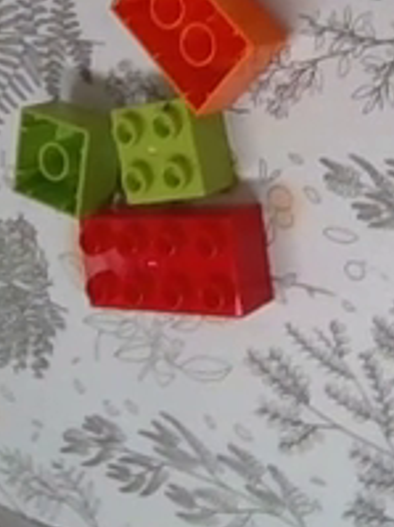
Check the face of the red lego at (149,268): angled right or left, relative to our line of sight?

left

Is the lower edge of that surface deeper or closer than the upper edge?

deeper

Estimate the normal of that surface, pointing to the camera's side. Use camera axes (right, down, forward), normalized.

(-0.56, 0.26, -0.79)

